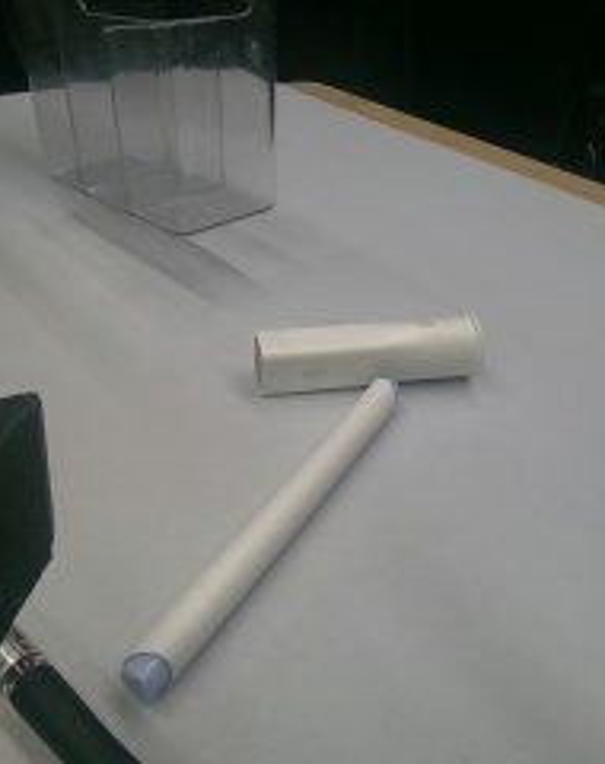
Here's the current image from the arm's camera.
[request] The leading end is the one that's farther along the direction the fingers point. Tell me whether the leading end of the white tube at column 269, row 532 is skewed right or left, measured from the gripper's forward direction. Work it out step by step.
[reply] Ends: upper column 395, row 385; lower column 132, row 692
Axis, lower to upper (right, down, forward): [0.49, -0.46, 0.74]
Fingers: [-0.06, -0.29, 0.95]
Result: Right.
